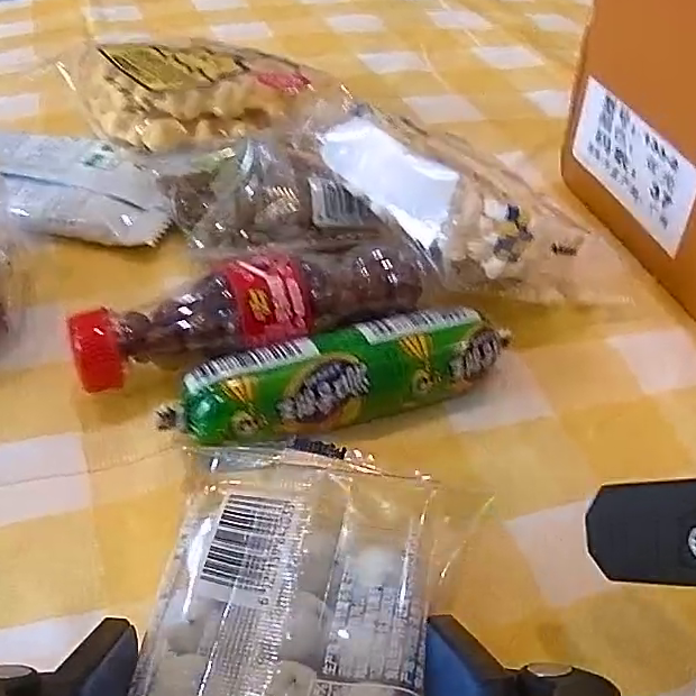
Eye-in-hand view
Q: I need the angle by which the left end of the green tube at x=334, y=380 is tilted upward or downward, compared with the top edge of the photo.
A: 13° down
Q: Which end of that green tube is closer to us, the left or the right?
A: Left
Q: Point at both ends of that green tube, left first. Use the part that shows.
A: x=158, y=422 and x=510, y=339
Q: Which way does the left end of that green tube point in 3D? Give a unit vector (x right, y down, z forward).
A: (-0.92, 0.21, -0.34)
